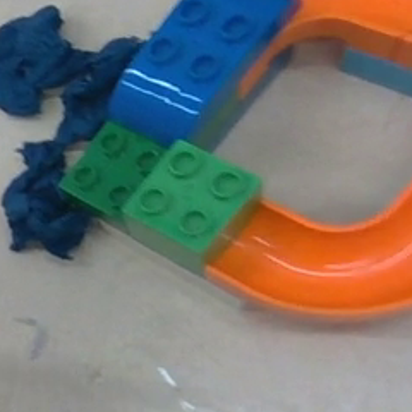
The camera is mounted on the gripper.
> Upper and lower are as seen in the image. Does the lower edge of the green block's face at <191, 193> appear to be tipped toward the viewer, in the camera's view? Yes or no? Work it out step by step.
Normal (right, down, forward): (-0.04, -0.27, -0.96)
Result: Yes
